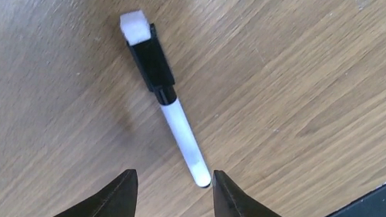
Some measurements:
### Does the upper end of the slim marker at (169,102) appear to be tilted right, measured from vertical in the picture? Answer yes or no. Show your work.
Ends: upper (132,10); lower (204,187)
Result: No

